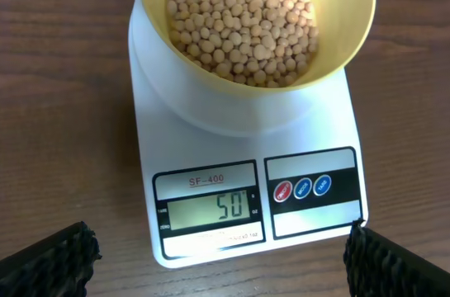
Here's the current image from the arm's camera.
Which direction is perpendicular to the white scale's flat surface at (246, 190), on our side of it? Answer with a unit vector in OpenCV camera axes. (0.16, -0.04, -0.99)
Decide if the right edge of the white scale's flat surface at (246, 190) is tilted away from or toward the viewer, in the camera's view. Away from the viewer.
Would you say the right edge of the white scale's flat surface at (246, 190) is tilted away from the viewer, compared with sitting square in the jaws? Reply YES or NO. YES
